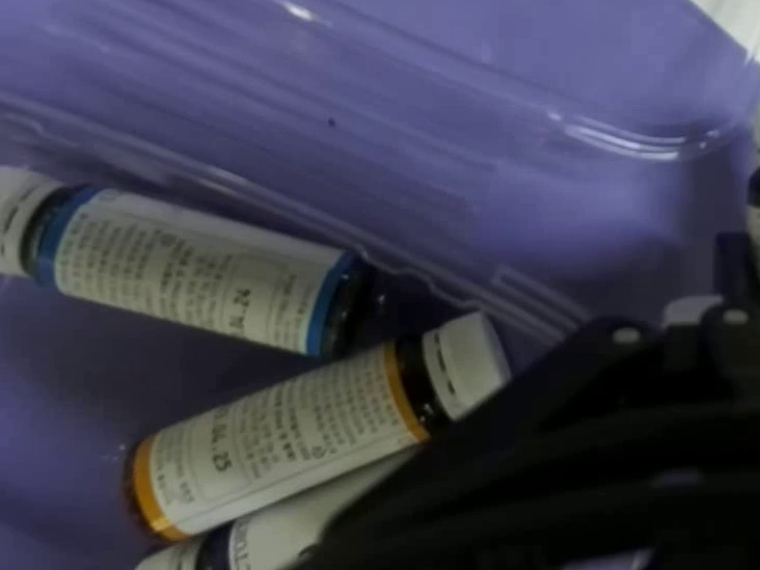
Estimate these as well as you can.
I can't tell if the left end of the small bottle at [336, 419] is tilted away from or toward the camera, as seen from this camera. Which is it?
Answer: away from the camera
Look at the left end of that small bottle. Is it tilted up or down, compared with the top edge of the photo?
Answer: down
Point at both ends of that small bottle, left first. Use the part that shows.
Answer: [131, 506] and [502, 349]
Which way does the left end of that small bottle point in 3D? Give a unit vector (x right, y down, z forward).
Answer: (-0.89, 0.37, 0.26)
